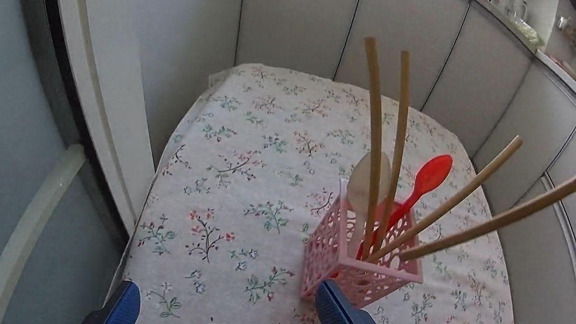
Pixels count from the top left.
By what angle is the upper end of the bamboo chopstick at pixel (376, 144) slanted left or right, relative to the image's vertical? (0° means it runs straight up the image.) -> right by 1°
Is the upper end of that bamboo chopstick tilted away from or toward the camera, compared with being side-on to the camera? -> toward the camera
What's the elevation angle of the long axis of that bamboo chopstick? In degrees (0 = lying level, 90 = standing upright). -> 60°
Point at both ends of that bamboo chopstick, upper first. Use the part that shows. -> (370, 37) and (366, 251)
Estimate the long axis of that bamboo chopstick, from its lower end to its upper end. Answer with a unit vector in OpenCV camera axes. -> (-0.08, -0.93, -0.36)
